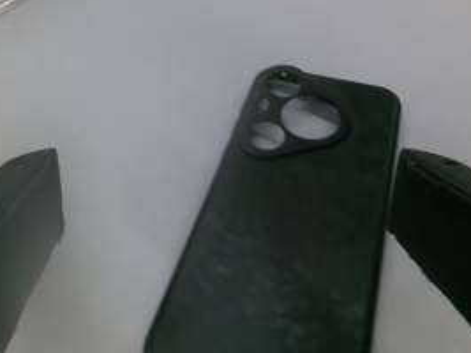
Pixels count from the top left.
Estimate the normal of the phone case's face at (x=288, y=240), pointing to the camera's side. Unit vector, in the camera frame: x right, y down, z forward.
(-0.02, -0.49, -0.87)
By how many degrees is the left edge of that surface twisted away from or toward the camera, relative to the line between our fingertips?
Away by 7°
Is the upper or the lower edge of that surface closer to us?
Lower
